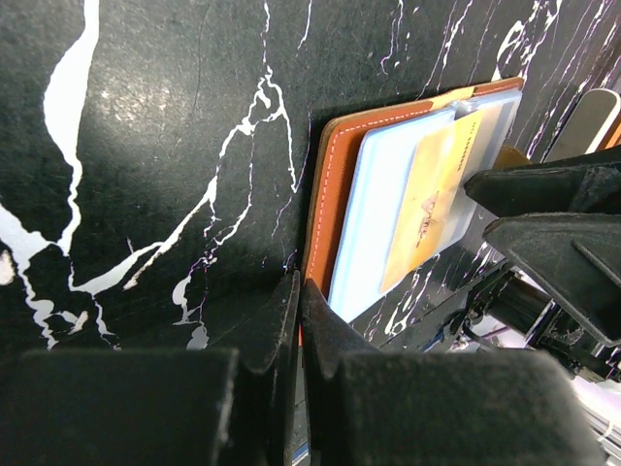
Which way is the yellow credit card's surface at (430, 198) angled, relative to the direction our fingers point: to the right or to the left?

To the right

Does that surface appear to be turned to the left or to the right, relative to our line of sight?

To the right

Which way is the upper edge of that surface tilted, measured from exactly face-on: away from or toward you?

Toward me

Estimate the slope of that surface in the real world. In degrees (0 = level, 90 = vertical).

1°

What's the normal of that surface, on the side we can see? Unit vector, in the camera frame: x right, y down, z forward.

(0.70, 0.47, -0.53)

